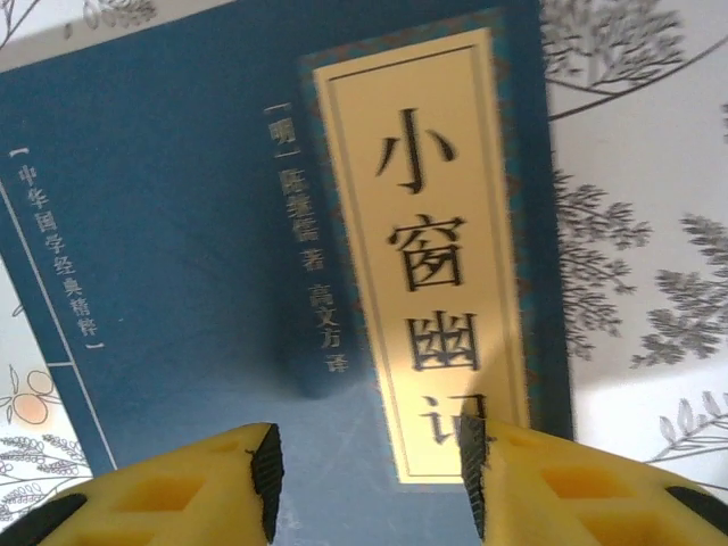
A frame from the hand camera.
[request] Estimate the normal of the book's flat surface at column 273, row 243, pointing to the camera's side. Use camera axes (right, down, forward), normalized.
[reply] x=-0.17, y=0.27, z=-0.95
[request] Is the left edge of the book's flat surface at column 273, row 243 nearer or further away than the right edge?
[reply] Further away
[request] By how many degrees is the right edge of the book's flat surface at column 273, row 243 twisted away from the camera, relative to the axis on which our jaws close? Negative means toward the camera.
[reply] -10
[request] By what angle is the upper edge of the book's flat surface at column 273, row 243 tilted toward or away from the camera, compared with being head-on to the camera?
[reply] Toward the camera by 13°
